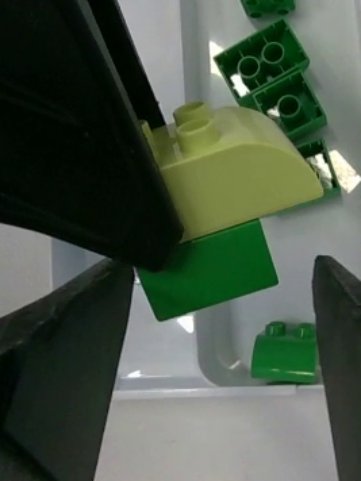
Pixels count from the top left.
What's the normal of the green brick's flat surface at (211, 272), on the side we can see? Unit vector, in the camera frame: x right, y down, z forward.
[-0.06, 0.42, -0.91]

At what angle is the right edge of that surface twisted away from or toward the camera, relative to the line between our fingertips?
3 degrees away

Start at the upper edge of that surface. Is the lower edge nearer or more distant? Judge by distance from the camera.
more distant

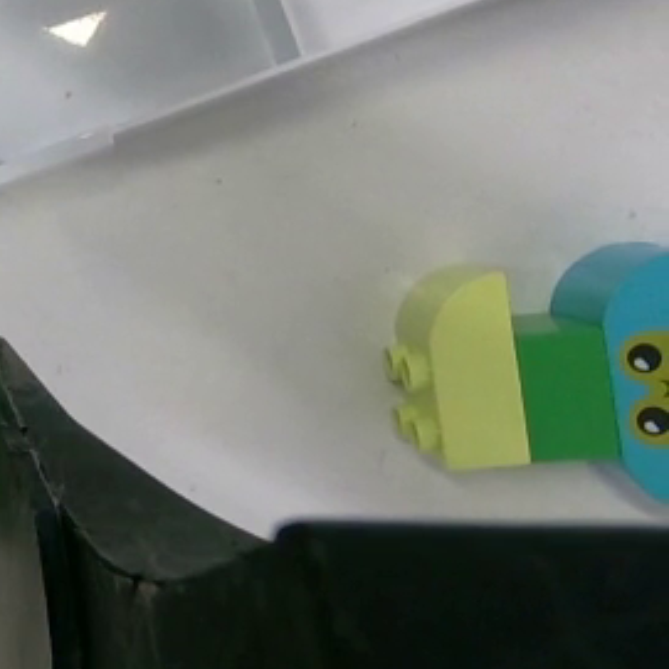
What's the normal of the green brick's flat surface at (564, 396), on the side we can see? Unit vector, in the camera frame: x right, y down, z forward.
[0.17, 0.13, -0.98]

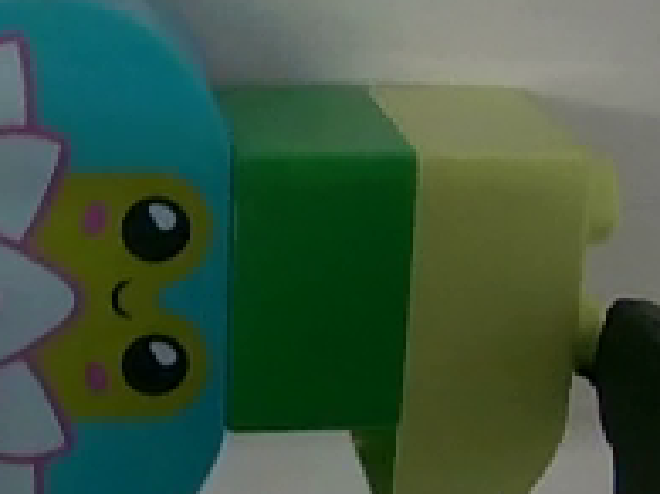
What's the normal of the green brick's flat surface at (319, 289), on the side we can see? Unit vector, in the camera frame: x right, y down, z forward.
[0.21, 0.29, -0.93]

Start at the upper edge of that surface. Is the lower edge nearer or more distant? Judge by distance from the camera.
more distant

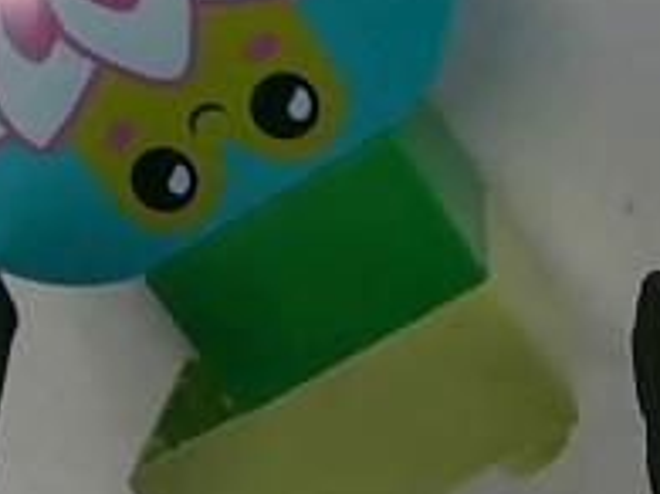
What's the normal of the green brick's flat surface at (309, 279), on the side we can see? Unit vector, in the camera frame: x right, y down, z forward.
[-0.09, 0.38, -0.92]

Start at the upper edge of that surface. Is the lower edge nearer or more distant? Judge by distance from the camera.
more distant

